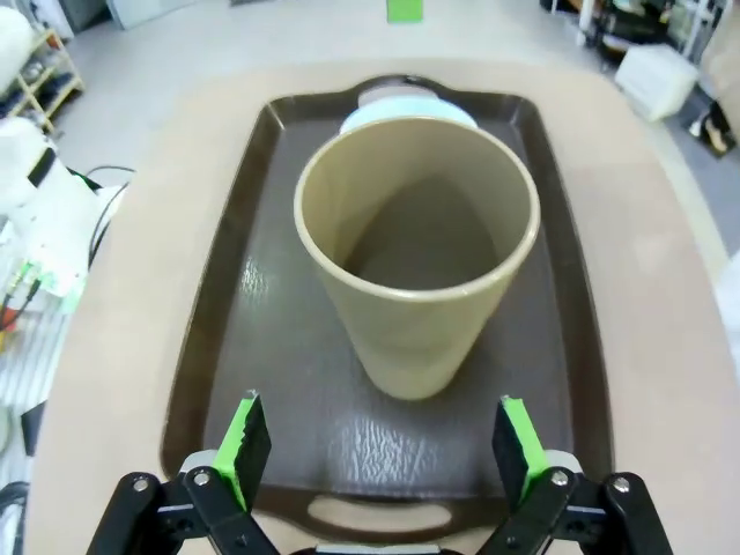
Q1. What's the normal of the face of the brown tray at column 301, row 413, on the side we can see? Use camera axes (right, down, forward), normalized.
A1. x=-0.09, y=-0.52, z=-0.85

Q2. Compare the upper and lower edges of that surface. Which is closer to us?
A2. Lower.

